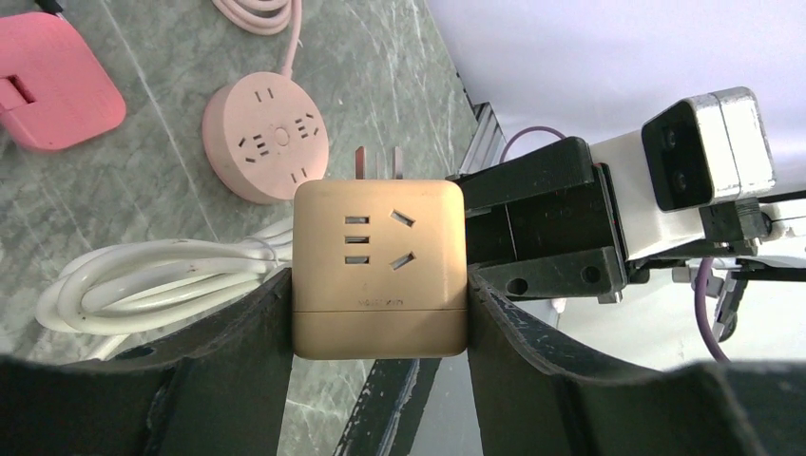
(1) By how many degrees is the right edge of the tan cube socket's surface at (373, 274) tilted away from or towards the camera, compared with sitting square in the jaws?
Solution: 4° away from the camera
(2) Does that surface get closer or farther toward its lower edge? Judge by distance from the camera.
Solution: farther
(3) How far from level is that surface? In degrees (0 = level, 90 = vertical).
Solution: 50°
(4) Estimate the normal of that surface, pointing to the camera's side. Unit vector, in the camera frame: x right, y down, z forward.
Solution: (0.08, 0.09, -0.99)
